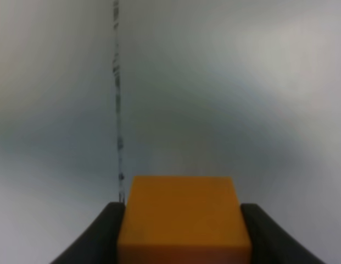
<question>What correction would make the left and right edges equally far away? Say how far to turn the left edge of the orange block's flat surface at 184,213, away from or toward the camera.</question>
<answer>Turn it away from the camera by 5 degrees.</answer>
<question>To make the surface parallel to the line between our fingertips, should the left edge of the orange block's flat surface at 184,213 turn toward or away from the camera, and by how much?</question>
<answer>Turn it away from the camera by 3 degrees.</answer>
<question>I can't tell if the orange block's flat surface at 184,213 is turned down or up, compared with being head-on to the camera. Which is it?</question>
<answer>Up.</answer>
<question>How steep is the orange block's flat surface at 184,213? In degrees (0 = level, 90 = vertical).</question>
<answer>84 degrees.</answer>
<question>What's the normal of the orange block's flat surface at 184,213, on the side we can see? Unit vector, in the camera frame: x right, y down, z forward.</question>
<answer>(0.04, -0.91, -0.41)</answer>
